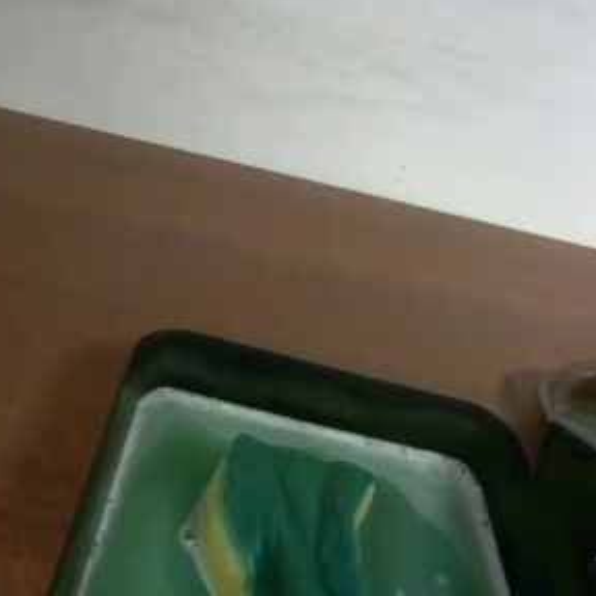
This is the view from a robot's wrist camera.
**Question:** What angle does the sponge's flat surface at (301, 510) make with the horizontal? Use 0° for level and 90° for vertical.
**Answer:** 3 degrees.

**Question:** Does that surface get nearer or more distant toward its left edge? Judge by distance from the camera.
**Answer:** Nearer.

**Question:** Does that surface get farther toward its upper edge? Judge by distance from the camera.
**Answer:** Yes.

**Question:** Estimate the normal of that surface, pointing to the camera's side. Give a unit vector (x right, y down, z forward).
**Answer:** x=0.24, y=-0.78, z=-0.57

